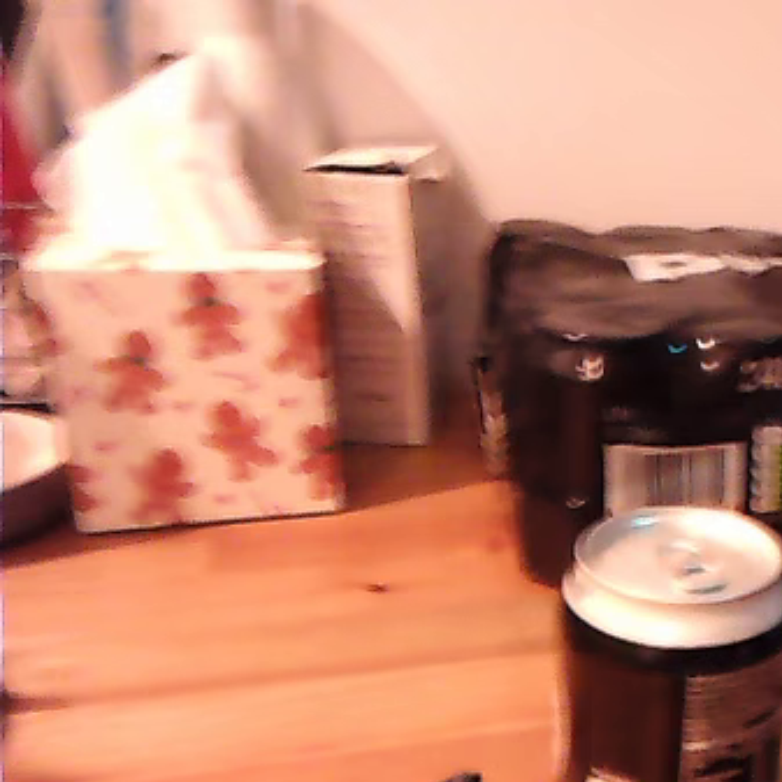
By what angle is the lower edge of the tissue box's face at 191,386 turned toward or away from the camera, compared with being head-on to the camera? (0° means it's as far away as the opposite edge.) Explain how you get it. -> Normal (right, down, forward): x=0.08, y=0.31, z=-0.95
Result: away from the camera by 18°
